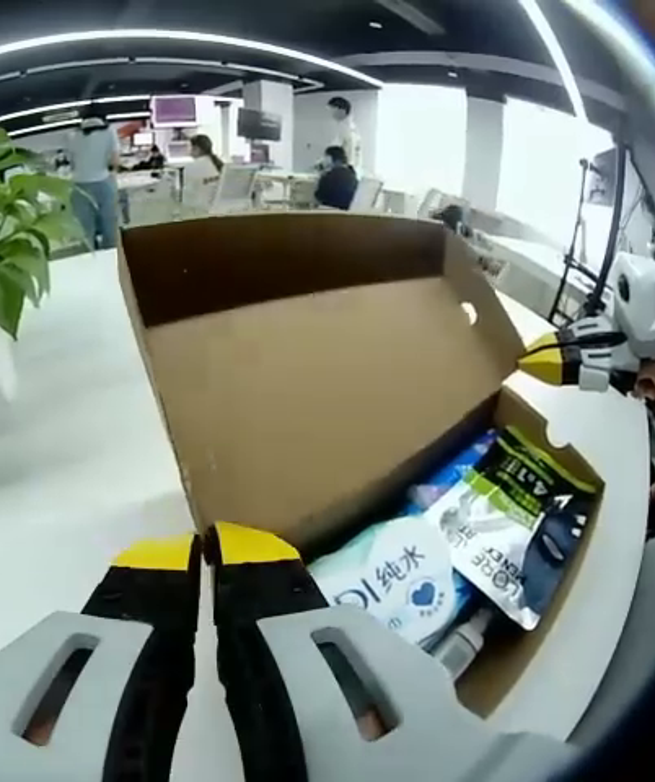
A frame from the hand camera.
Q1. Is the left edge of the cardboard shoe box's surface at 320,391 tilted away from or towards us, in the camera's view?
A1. towards

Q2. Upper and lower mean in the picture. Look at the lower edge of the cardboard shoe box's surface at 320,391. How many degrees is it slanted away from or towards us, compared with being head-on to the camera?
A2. towards by 29 degrees

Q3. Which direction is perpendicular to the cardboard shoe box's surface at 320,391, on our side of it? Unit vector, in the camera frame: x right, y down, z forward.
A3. (0.41, -0.46, -0.79)

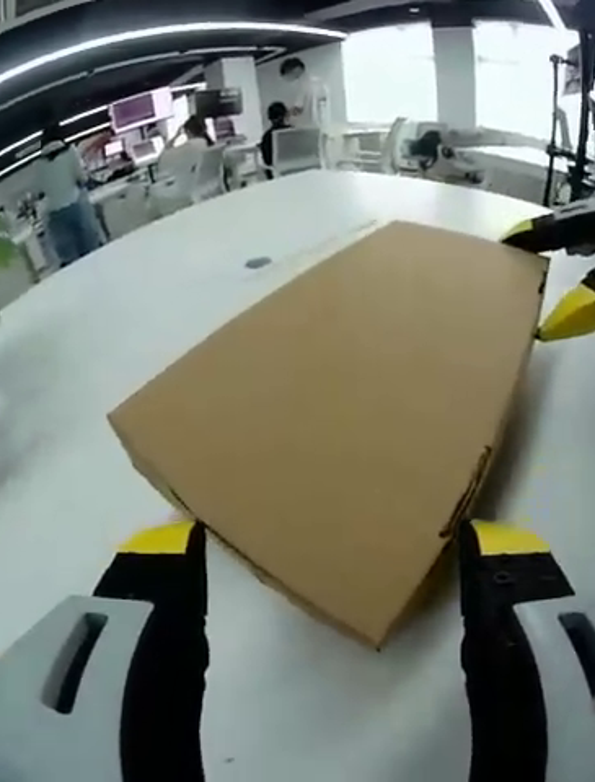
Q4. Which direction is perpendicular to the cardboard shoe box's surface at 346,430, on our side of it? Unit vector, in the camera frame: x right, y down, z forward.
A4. (-0.11, -0.69, -0.72)

